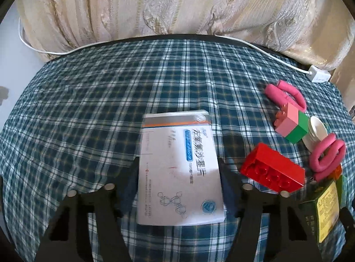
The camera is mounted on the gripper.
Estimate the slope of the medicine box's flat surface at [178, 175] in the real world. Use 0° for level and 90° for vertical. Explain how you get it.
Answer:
Normal (right, down, forward): x=-0.02, y=-0.54, z=-0.84
Up: x=0.00, y=-0.52, z=-0.85
Result: 2 degrees.
